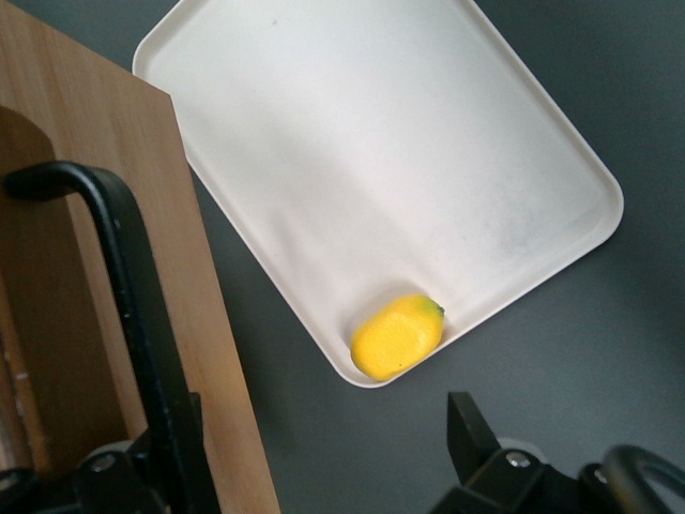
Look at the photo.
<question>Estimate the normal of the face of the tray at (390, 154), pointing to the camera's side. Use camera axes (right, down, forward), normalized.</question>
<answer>x=-0.23, y=0.08, z=-0.97</answer>
